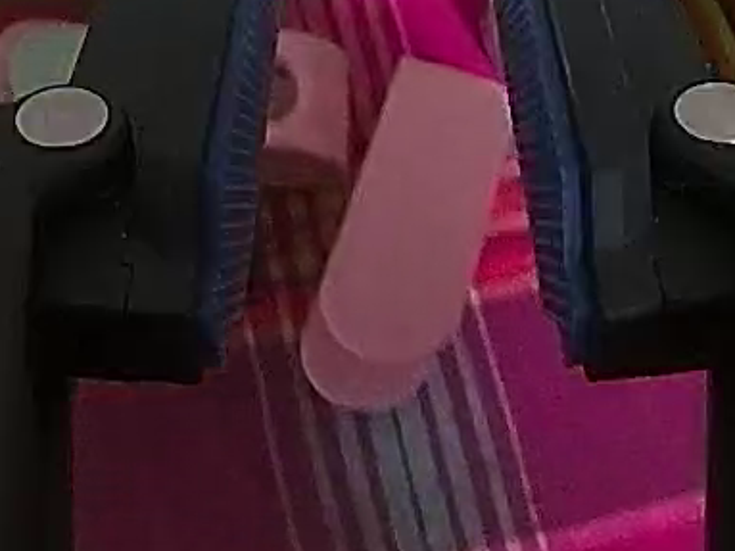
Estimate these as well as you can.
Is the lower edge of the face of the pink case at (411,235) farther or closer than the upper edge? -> closer
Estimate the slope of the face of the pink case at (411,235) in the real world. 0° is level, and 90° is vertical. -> 5°
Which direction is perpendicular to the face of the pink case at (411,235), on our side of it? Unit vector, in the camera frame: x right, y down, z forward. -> x=0.09, y=-0.30, z=-0.95
